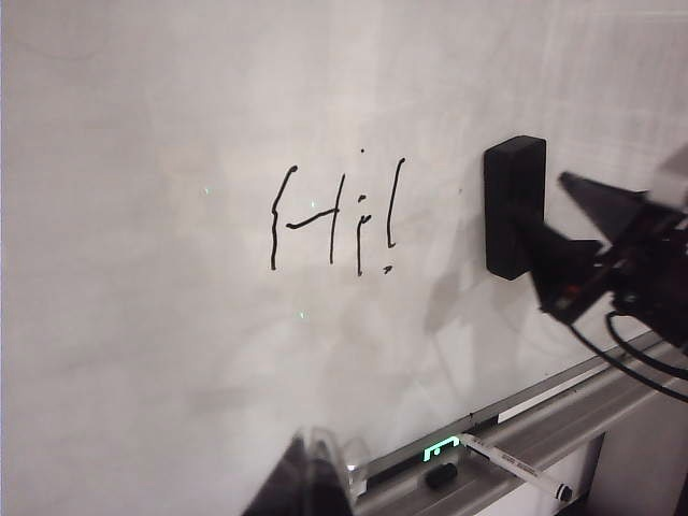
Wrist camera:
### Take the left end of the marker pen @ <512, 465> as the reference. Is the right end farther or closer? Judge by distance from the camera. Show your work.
Ends: right <571, 496>; left <458, 435>
Axis, left to right (right, down, forward): (0.67, 0.19, -0.72)
Result: Closer.

